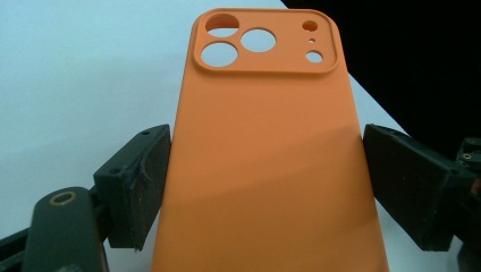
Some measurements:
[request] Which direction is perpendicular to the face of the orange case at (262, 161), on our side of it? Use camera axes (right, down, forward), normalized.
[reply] (0.01, -0.39, -0.92)
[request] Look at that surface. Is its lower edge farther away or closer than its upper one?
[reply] Closer.
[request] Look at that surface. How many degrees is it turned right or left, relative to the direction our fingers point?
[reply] Right by 1 degree.
